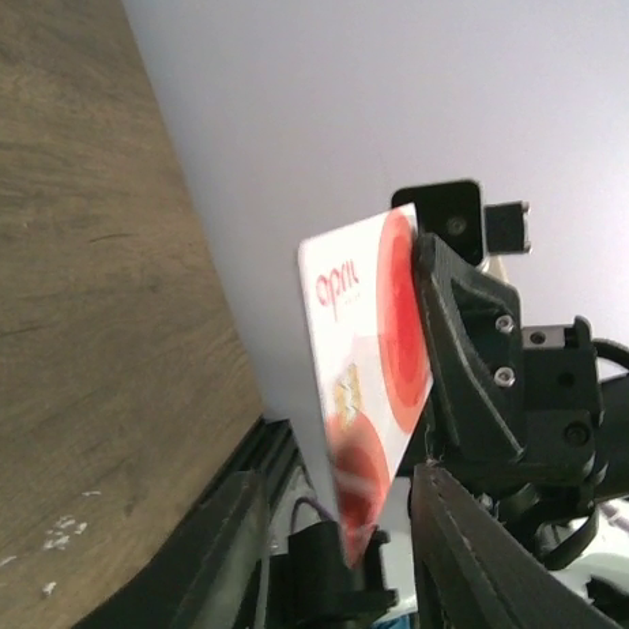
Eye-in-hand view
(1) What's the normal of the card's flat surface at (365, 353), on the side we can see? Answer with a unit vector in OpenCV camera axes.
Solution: [0.91, -0.09, -0.40]
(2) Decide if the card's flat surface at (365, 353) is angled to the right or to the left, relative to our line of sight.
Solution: right
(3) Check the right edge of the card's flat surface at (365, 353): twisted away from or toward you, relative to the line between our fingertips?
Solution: away
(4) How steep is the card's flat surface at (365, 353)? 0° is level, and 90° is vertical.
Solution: 14 degrees
